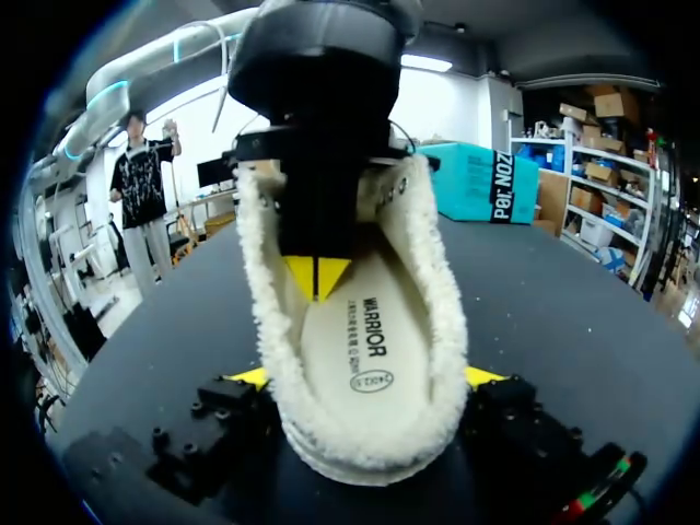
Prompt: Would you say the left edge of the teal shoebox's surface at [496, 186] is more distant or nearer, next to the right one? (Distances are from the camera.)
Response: nearer

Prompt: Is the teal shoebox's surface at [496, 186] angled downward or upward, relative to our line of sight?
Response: downward

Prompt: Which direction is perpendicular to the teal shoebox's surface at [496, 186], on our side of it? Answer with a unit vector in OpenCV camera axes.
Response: x=0.08, y=0.42, z=-0.90

